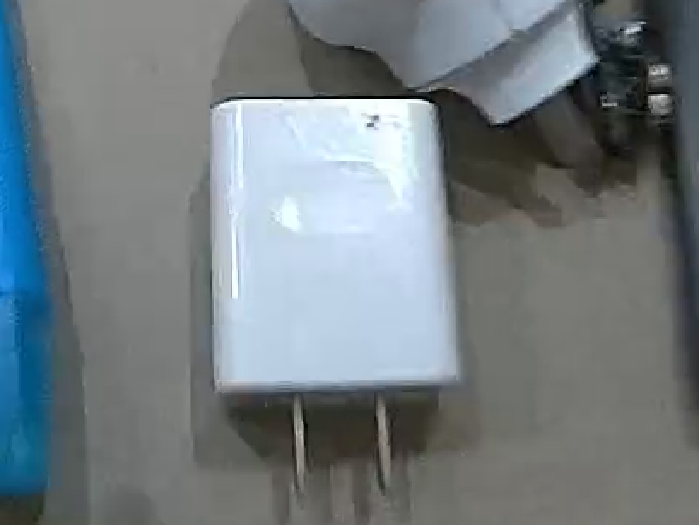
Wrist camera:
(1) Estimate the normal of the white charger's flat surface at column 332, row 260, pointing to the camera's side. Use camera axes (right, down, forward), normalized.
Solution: (0.10, -0.26, -0.96)
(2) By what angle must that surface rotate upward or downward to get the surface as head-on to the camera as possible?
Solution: Turn it 15 deg downward.
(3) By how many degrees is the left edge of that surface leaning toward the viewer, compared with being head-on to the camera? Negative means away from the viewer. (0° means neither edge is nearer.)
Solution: 5
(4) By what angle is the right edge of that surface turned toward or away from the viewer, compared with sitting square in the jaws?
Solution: 5 deg away from the viewer.
